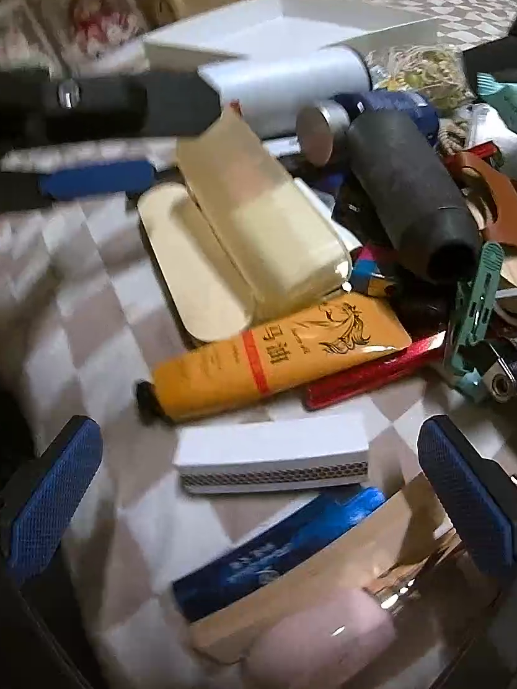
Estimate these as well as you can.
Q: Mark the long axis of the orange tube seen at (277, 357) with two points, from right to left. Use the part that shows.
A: (400, 308) and (153, 403)
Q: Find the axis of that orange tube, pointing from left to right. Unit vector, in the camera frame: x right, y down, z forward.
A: (0.93, -0.35, 0.01)
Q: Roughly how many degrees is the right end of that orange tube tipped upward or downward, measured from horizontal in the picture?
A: 21 deg up
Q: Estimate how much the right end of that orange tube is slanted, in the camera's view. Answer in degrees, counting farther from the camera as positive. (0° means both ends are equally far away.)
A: 3
